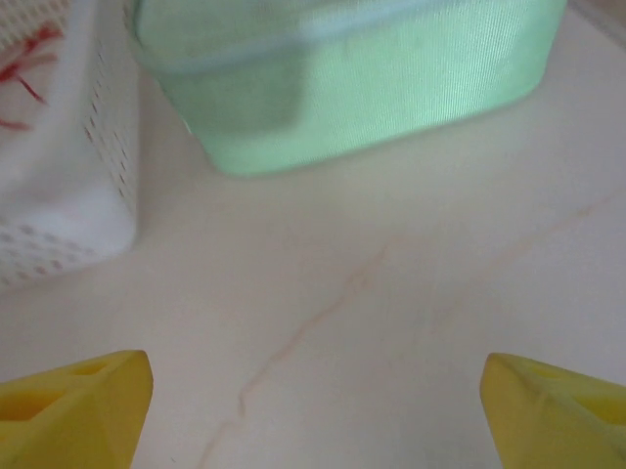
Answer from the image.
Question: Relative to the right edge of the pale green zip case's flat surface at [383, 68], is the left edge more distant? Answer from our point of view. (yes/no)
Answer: No

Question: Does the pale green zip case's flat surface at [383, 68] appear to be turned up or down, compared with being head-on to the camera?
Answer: Down

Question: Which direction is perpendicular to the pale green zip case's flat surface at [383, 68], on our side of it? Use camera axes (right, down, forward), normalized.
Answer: x=0.19, y=0.84, z=-0.51

